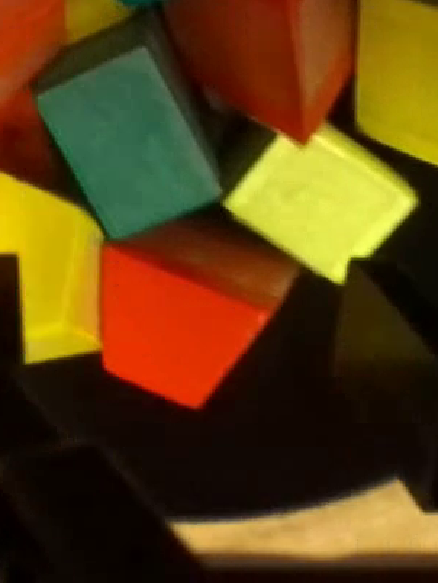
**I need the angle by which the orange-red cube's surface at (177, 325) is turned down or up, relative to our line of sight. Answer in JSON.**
{"direction": "down", "degrees": 36}

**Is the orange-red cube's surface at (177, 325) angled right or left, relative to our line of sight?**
left

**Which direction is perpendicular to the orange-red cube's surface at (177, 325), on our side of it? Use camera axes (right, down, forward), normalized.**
(-0.29, 0.53, -0.80)

